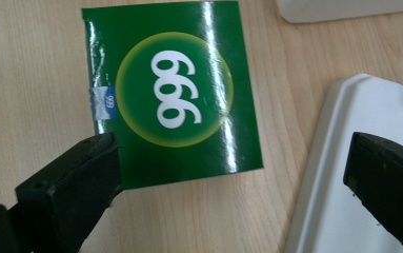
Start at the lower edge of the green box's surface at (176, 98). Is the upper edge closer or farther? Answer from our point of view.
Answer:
Farther
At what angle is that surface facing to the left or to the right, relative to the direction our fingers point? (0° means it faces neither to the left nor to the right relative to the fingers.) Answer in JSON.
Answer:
{"direction": "right", "degrees": 6}
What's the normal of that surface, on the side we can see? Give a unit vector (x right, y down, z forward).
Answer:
x=0.05, y=-0.08, z=-1.00
